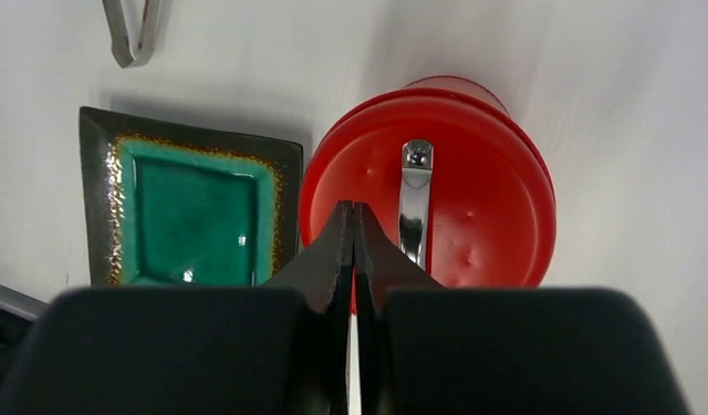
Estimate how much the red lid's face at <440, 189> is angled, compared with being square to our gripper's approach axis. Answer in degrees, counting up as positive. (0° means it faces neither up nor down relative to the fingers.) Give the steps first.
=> Normal (right, down, forward): (-0.28, 0.28, -0.92)
Fingers: (0.00, -0.84, 0.55)
Result: 40
